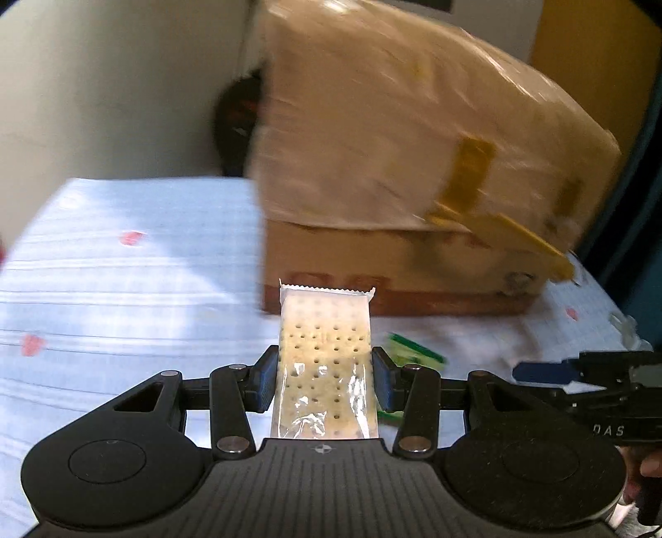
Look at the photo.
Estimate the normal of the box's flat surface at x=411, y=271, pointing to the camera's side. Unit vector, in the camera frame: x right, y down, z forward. (0.11, 0.67, -0.74)
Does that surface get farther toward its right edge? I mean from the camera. yes
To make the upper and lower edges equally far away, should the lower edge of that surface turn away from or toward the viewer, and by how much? turn it 45° toward the viewer
